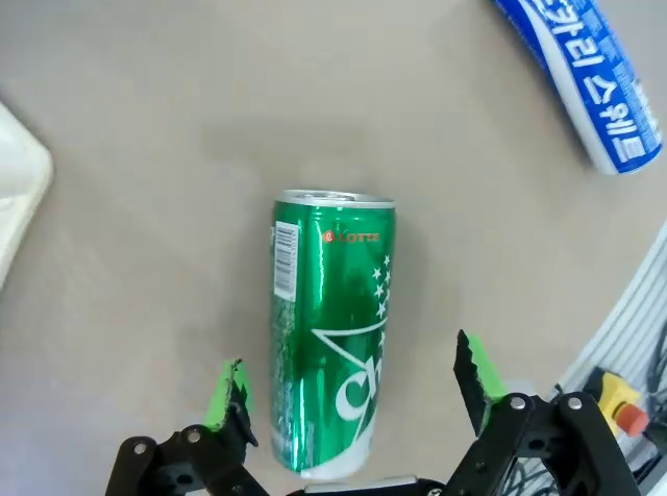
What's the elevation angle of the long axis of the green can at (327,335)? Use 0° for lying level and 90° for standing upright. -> 2°
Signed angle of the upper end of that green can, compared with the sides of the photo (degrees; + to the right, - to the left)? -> 0
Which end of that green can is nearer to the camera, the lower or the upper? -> upper
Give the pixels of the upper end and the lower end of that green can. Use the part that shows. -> (326,190) and (328,480)
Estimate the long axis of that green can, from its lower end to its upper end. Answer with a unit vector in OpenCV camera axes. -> x=0.00, y=-0.98, z=-0.17
